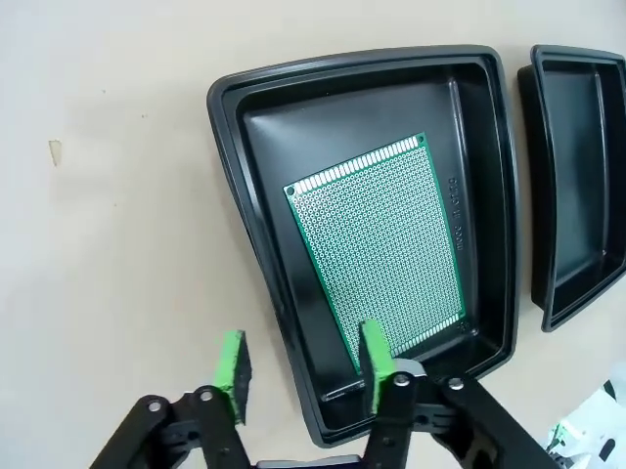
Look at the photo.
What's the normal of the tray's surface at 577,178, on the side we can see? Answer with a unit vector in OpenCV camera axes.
x=0.23, y=0.24, z=-0.94
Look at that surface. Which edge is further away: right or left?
Right.
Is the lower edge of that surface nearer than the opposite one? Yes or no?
No.
